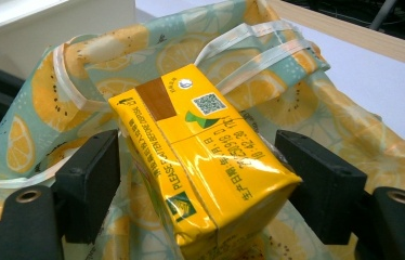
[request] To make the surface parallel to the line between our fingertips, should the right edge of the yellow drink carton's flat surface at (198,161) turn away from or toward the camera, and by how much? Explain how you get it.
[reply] Normal (right, down, forward): [0.04, -0.52, -0.85]
Line between the fingertips: [0.99, 0.01, 0.12]
Result: turn it away from the camera by 4 degrees
